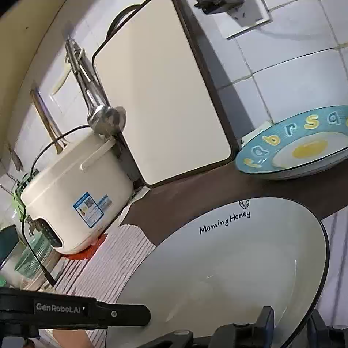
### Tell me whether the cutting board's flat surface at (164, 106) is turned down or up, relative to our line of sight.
Down

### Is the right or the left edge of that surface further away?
Left

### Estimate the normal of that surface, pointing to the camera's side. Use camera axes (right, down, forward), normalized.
[-0.62, 0.42, -0.66]

